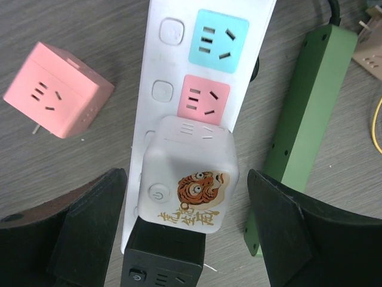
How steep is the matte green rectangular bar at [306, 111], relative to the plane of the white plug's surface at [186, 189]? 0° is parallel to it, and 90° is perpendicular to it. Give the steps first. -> Ends: upper [333, 24]; lower [283, 186]
Axis, lower to upper (right, down, forward): x=0.22, y=-0.96, z=-0.18
Other normal: x=-0.09, y=0.41, z=-0.91
Result: 14°
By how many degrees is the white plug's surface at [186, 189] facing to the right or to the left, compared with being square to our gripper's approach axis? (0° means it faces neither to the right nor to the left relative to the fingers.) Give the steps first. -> Normal (right, down, forward): x=-0.09, y=0.41, z=-0.91
Fingers: x=-0.01, y=-0.77, z=0.64
Result: left by 6°
